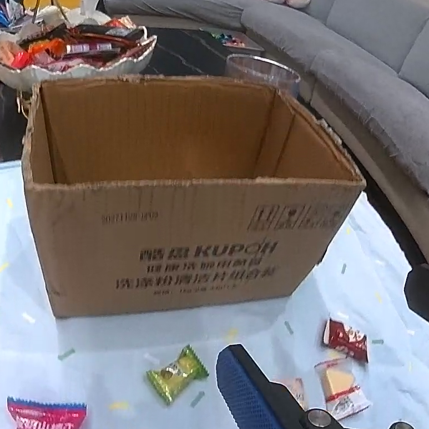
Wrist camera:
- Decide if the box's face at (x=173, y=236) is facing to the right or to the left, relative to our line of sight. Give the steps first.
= Normal (right, down, forward): (0.27, 0.72, -0.63)
Result: To the right
